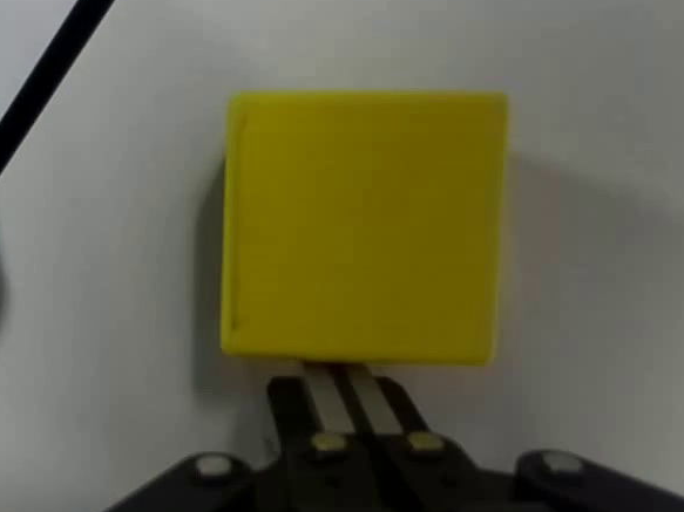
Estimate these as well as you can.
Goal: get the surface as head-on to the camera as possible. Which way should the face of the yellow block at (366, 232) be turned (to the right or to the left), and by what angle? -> turn it left by 7 degrees
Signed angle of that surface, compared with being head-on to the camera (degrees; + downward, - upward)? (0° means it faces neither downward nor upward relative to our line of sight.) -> 3
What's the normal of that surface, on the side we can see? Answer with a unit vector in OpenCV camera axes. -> x=0.09, y=0.08, z=-0.99
